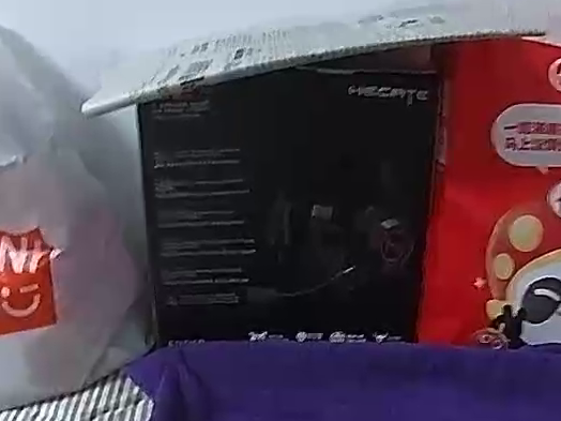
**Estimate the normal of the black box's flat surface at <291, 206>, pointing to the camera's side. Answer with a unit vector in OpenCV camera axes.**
x=0.04, y=0.26, z=-0.96

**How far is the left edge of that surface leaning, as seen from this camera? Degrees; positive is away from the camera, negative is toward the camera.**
-3

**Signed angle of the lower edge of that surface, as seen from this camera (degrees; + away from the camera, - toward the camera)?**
15

